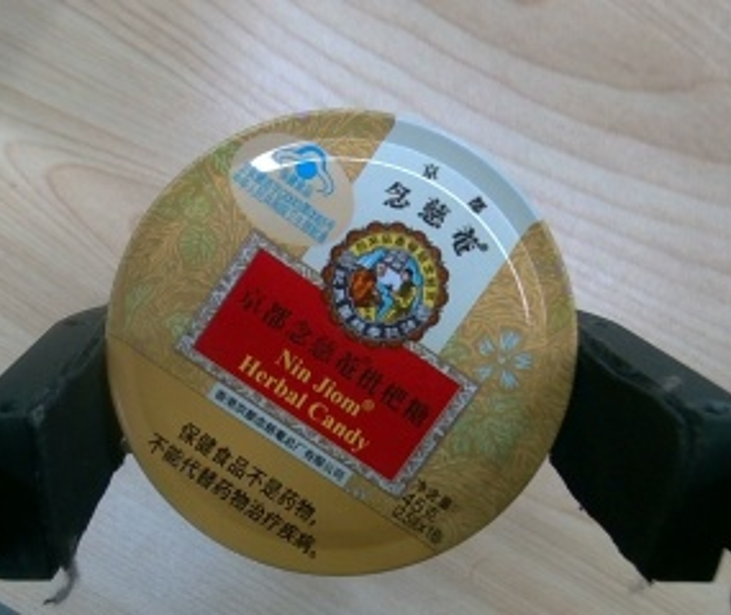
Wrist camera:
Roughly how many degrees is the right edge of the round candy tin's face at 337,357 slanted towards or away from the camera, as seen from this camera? 4 degrees away
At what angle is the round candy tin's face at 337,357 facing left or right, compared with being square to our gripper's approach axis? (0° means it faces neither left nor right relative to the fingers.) 2 degrees left
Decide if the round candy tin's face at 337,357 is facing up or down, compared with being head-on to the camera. Down
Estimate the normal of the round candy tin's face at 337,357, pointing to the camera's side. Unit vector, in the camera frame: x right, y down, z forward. (0.12, 0.11, -0.99)
